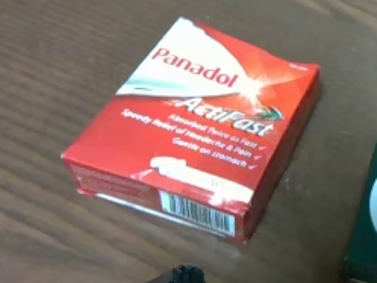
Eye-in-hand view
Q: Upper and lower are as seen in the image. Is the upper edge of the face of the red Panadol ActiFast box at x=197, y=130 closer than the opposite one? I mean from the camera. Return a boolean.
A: False
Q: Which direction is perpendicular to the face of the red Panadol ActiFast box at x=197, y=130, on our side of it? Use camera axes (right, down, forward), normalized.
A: [-0.08, -0.55, -0.83]
